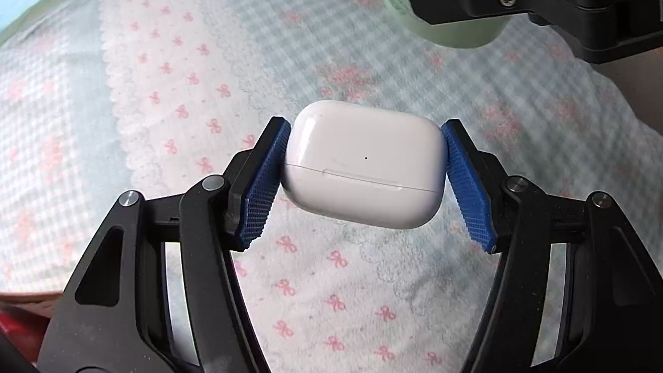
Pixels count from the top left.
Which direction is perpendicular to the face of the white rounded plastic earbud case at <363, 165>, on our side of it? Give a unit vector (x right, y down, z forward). (-0.05, -0.14, -0.99)
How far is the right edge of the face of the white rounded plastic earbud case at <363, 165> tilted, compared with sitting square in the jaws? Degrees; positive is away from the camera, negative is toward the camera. 3
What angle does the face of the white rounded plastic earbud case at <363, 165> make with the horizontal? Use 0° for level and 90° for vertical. 4 degrees.
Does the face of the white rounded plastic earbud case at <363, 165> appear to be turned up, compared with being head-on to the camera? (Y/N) Y
